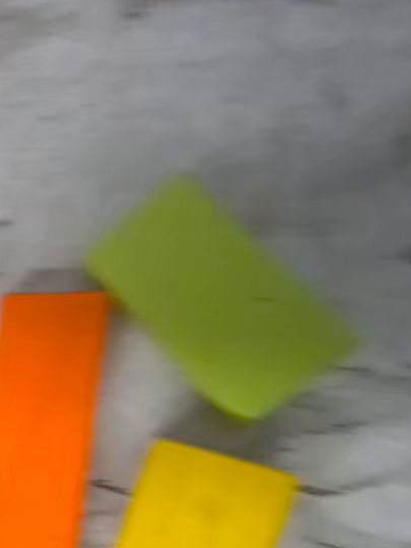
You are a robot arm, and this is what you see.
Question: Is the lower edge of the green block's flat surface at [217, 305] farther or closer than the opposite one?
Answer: Closer.

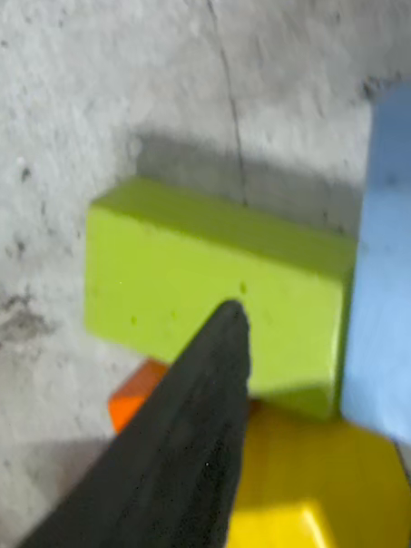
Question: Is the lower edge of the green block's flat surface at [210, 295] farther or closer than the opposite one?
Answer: Farther.

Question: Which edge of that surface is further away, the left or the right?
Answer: Left.

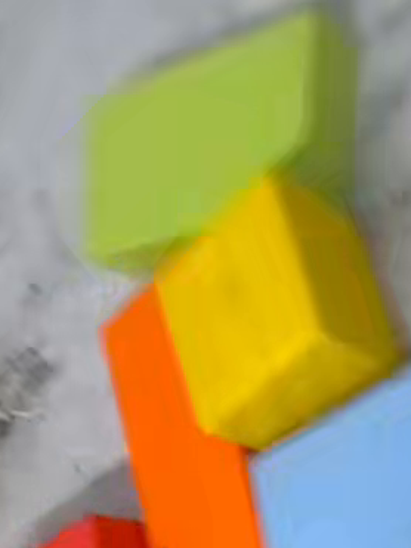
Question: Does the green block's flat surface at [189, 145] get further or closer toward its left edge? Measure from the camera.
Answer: Further.

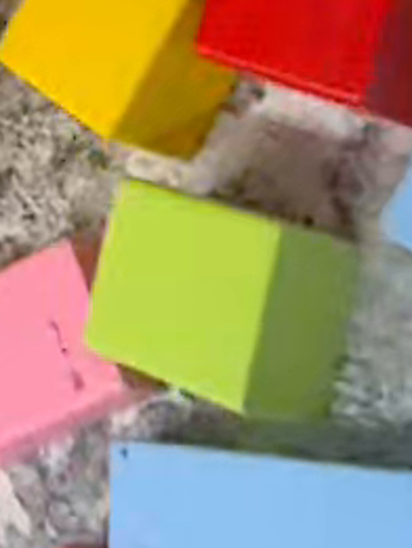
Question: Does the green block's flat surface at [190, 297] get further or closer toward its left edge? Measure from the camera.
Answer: Further.

